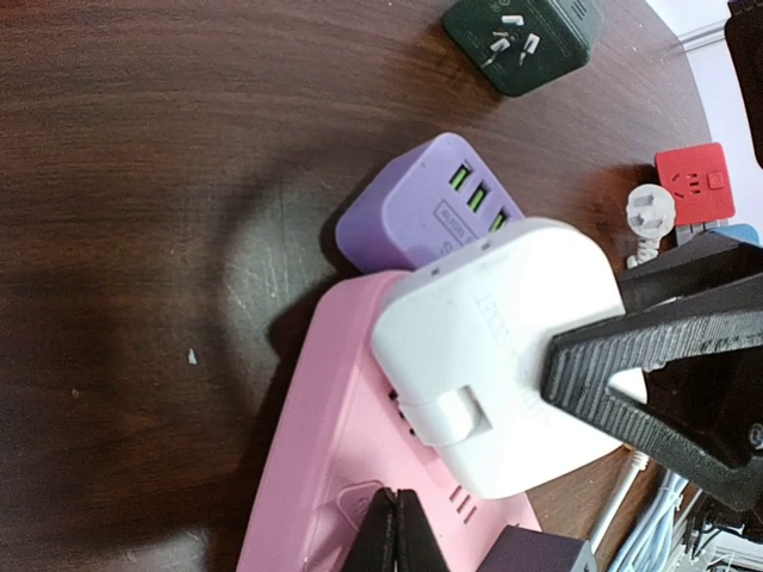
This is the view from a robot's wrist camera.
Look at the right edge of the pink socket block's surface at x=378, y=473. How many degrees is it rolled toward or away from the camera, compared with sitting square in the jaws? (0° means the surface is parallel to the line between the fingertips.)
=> away by 41 degrees
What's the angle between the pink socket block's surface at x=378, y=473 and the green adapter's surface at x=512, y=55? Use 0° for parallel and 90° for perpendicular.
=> 84 degrees
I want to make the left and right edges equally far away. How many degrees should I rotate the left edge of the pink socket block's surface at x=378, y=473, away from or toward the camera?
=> turn it away from the camera by 40 degrees
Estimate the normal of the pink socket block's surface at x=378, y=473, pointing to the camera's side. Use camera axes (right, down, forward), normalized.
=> x=0.63, y=-0.10, z=-0.77
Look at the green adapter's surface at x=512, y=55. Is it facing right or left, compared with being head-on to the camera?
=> left
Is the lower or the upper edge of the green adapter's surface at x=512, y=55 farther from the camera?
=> lower
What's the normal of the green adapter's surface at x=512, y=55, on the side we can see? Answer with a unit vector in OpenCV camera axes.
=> x=-0.49, y=0.79, z=-0.37
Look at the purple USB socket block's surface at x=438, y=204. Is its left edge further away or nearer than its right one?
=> nearer
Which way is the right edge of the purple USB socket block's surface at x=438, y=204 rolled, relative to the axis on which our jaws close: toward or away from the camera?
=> away
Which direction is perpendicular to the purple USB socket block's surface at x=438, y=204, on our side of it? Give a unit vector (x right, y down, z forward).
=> x=0.50, y=-0.07, z=-0.86
